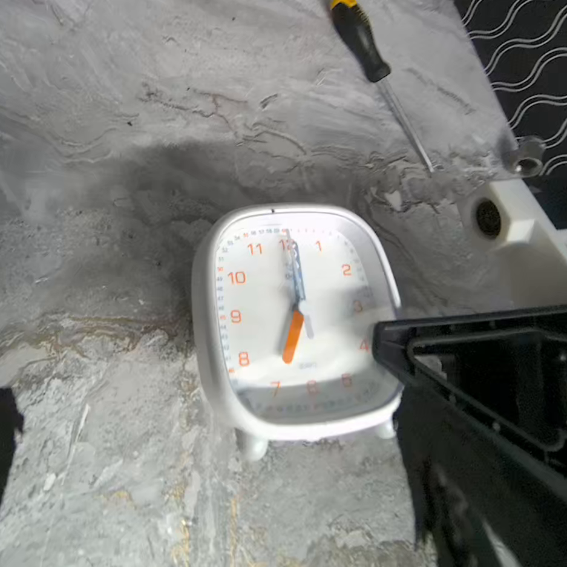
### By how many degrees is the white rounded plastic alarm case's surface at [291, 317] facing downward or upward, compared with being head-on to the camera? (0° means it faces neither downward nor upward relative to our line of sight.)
7 degrees up

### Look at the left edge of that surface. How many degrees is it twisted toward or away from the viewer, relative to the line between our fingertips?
15 degrees toward

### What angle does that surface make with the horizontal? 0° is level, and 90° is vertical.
14 degrees

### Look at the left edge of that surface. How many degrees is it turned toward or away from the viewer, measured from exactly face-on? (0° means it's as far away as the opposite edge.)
26 degrees toward

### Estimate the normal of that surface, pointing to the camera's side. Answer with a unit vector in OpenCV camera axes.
(0.42, -0.17, -0.89)

